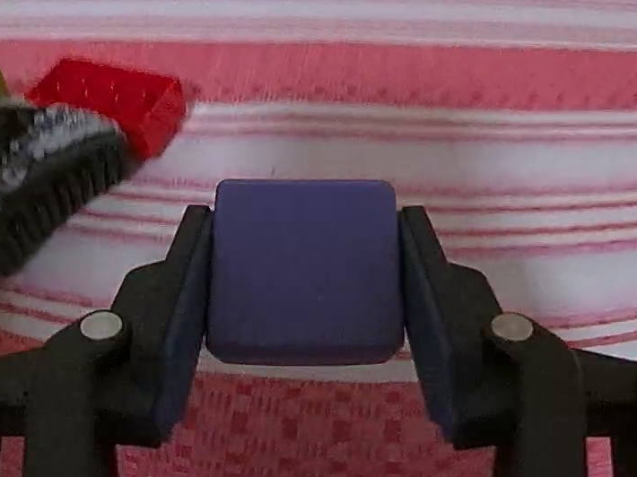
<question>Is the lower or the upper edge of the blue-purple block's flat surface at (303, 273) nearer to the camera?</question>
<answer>the lower edge</answer>
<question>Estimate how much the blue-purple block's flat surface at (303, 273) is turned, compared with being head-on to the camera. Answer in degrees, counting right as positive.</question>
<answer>-3</answer>
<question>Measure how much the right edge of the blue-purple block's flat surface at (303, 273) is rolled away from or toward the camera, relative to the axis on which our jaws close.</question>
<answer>toward the camera by 3°</answer>
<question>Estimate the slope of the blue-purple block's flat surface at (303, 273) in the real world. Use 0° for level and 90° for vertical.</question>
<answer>17°</answer>
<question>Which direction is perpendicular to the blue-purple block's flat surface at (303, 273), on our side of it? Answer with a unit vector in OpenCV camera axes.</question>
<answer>x=-0.02, y=-0.33, z=-0.94</answer>
